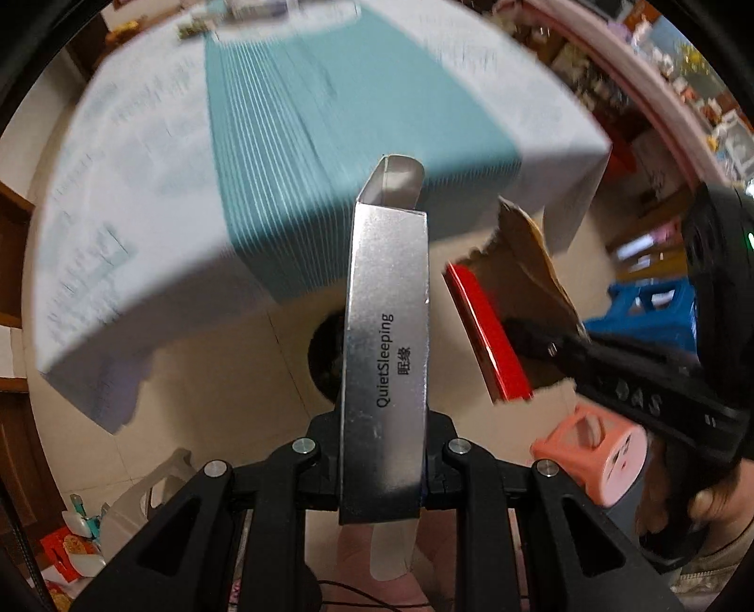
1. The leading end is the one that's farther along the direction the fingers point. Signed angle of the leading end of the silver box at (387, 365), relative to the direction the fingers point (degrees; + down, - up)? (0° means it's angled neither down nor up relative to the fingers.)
-62
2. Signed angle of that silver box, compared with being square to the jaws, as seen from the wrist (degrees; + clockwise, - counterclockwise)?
2
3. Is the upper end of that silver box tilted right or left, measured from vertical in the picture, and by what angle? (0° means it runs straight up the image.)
right by 2°
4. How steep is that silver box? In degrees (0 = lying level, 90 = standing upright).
4°
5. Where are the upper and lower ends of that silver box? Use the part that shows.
(391, 202) and (379, 526)
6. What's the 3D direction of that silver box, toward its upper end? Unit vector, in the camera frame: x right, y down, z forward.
[0.04, -0.96, 0.26]
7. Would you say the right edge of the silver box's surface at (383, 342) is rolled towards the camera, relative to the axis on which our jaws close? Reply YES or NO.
NO
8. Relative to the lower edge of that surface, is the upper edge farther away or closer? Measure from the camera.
farther away
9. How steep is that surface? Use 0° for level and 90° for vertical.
6°
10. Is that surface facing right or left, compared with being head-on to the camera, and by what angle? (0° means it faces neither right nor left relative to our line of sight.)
right by 12°
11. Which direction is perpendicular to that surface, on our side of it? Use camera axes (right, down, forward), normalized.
[0.18, -0.26, -0.95]
